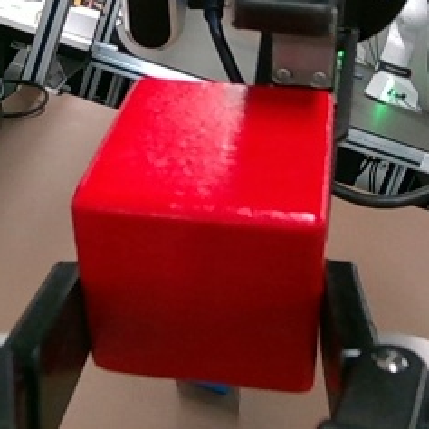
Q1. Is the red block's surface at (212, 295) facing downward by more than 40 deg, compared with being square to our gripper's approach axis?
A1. Nope

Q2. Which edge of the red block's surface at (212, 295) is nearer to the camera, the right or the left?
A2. Right

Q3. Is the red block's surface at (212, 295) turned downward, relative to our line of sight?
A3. Yep

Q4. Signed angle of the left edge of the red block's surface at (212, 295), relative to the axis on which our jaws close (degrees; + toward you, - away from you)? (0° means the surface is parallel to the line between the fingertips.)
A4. -6

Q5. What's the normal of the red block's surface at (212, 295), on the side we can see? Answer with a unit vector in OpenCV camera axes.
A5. [-0.14, 0.64, -0.76]

